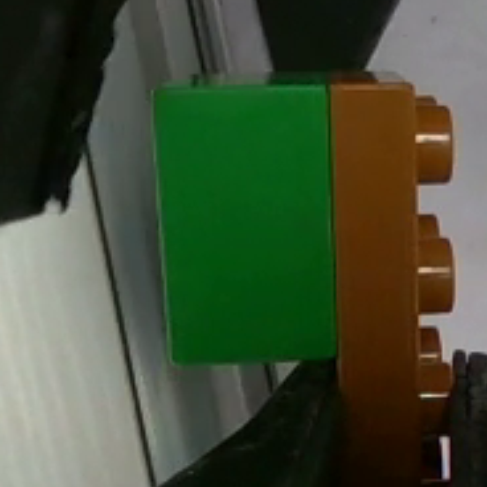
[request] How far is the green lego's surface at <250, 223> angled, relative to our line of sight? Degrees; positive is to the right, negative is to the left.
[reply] -6
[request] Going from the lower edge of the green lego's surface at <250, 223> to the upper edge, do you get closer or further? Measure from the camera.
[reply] Closer.
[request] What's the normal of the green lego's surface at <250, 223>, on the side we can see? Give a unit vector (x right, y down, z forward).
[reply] [-0.11, 0.23, -0.97]
